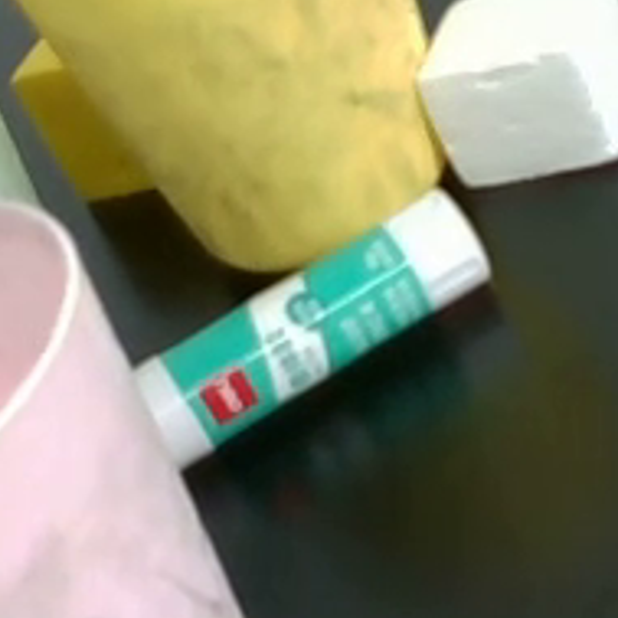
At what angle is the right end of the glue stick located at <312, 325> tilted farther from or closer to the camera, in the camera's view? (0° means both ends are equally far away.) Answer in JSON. {"direction": "farther", "degrees": 2}
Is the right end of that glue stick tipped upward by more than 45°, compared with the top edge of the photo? No.
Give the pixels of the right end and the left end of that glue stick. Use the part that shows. <472, 230> and <151, 421>
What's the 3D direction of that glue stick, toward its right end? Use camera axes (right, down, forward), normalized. x=0.86, y=-0.51, z=0.04
